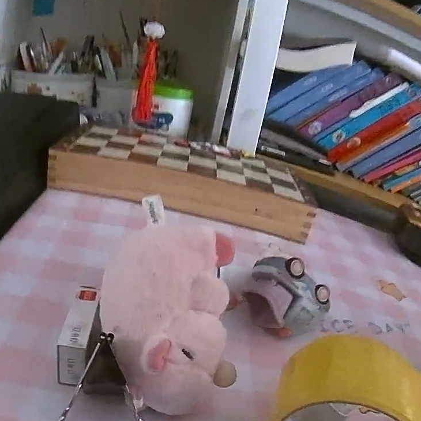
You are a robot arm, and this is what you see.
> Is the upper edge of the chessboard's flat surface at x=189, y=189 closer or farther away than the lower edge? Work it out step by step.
Normal (right, down, forward): [0.02, 0.26, -0.96]
Result: Closer.
